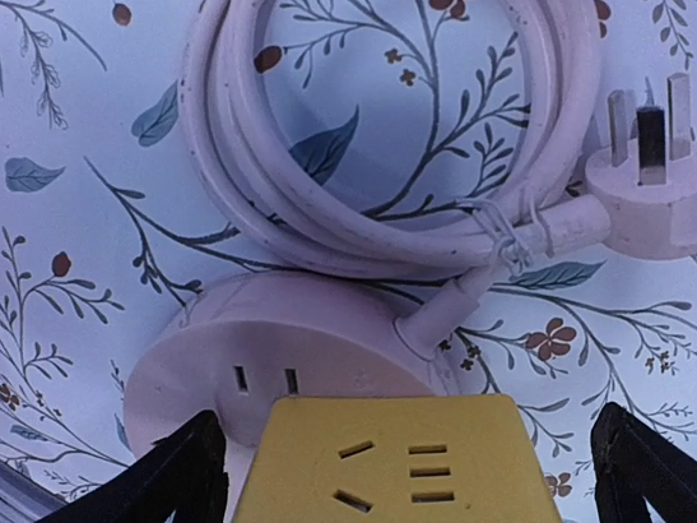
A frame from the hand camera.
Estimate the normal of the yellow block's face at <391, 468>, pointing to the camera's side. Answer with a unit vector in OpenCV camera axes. [-0.03, -0.94, -0.33]
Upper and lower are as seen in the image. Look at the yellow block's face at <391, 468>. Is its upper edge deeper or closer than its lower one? deeper
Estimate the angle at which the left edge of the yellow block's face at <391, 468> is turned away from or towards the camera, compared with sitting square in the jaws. 1° towards
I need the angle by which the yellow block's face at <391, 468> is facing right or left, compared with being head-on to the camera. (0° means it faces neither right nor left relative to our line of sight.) 1° left
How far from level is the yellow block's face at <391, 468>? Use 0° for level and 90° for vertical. 89°
